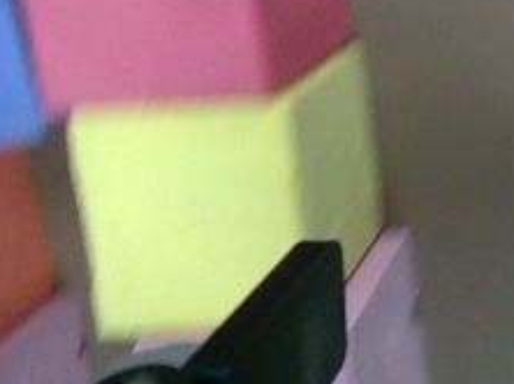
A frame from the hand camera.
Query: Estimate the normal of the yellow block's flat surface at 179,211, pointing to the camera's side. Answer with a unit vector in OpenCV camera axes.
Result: (-0.39, 0.38, -0.84)
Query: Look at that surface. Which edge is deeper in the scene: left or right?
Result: The left edge
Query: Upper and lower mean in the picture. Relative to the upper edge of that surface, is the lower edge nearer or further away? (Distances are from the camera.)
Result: Further away
